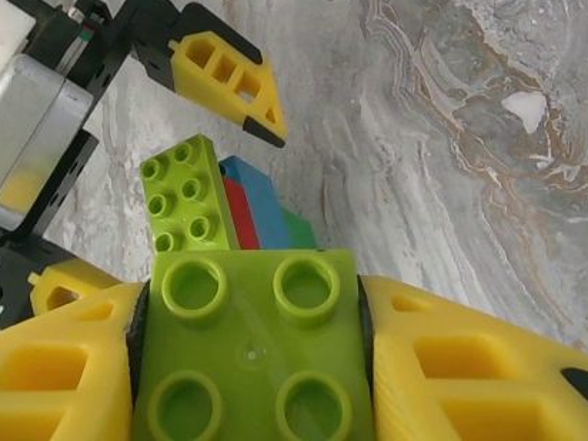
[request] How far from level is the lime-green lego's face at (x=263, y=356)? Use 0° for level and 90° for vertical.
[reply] 27 degrees
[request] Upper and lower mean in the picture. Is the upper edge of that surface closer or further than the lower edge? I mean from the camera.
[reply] further
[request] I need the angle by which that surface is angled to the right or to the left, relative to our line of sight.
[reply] to the left by 3 degrees
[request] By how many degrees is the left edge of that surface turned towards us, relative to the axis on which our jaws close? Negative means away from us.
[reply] -4
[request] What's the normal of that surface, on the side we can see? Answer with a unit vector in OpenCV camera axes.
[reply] x=-0.01, y=-0.45, z=-0.89
